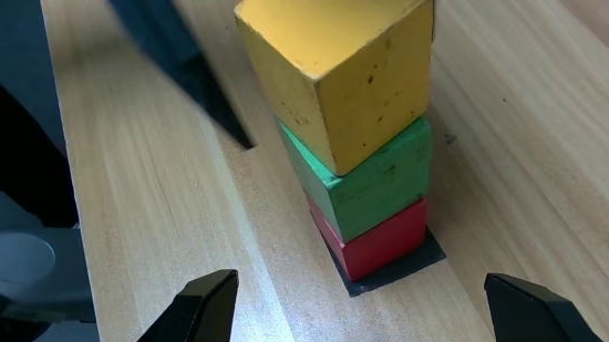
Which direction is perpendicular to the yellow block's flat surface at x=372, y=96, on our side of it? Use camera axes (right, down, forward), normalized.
[0.53, 0.58, -0.62]
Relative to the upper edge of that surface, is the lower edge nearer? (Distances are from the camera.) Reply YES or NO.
NO
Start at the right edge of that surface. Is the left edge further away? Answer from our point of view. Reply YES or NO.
NO
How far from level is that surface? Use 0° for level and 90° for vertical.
89°
